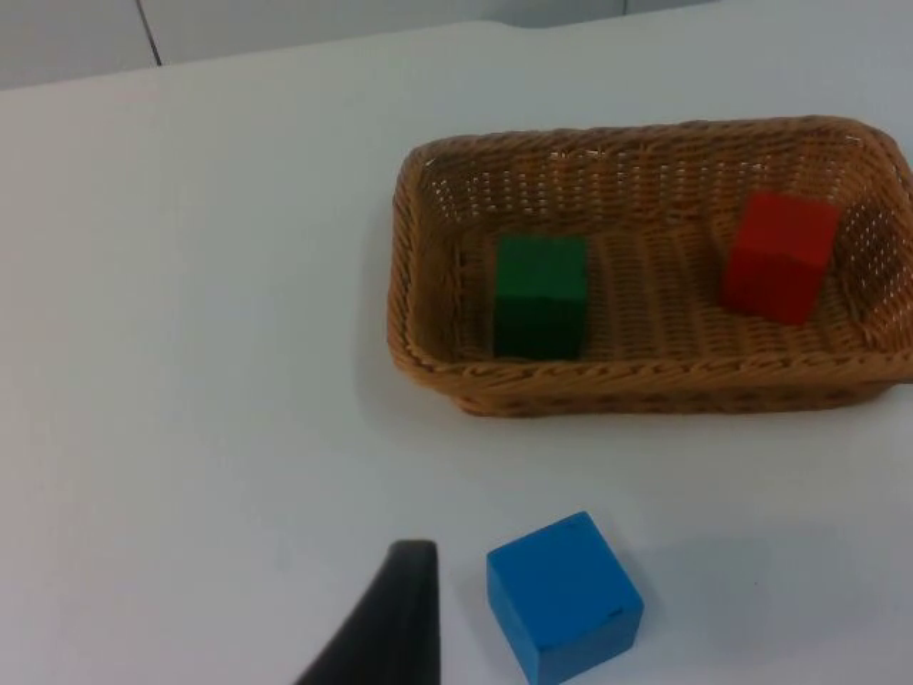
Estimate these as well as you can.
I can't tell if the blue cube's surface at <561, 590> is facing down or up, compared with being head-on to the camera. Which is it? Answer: up
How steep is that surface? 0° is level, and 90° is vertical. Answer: 1 degree
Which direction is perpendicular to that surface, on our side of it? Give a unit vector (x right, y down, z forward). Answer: x=-0.05, y=-0.64, z=-0.76
